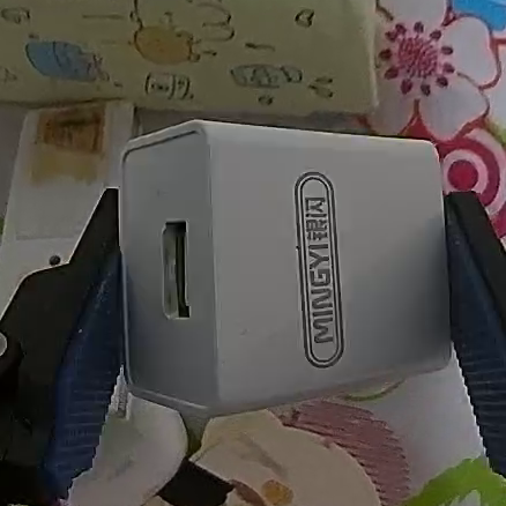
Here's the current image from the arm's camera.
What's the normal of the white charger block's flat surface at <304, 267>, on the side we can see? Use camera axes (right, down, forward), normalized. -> [0.48, -0.09, -0.87]
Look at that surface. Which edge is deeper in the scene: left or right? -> the right edge
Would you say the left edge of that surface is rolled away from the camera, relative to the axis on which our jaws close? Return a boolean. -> false
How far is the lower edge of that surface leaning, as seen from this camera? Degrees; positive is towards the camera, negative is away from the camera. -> 5
